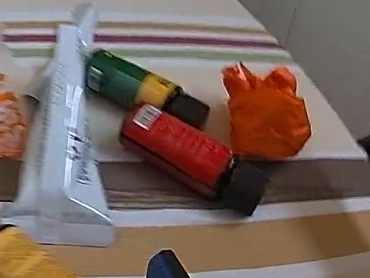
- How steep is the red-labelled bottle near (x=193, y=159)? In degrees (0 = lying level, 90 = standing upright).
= 4 degrees.
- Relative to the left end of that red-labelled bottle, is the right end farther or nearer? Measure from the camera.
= Nearer.
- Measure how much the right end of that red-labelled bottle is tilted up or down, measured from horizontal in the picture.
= 32 degrees down.
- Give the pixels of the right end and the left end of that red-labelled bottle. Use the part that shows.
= (x=259, y=202) and (x=125, y=118)
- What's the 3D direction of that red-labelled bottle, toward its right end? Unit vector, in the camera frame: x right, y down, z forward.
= x=0.85, y=0.50, z=-0.19
